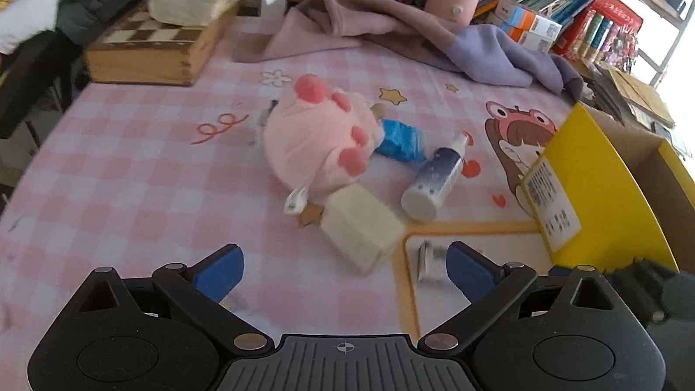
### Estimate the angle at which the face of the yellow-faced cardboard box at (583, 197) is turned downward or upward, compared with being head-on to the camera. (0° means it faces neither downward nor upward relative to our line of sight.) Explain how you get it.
Normal (right, down, forward): [-0.98, -0.08, -0.21]
Result: upward by 3 degrees

